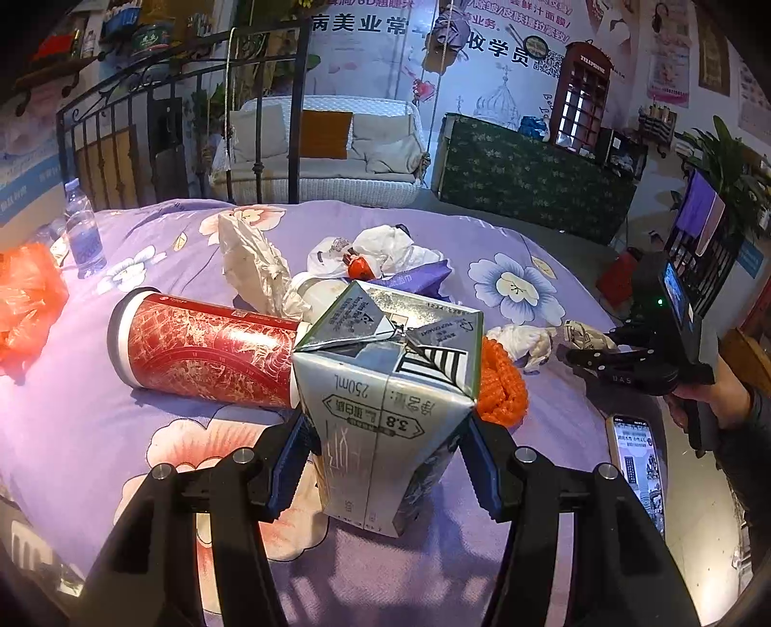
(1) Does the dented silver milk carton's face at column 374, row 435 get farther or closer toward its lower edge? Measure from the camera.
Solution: Farther.
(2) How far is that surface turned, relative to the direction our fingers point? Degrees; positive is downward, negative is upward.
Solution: 13
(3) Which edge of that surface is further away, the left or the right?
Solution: The left edge.
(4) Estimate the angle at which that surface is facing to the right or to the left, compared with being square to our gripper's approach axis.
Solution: 16 degrees to the left.
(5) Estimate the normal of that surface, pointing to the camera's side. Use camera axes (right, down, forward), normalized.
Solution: x=-0.27, y=0.42, z=-0.87
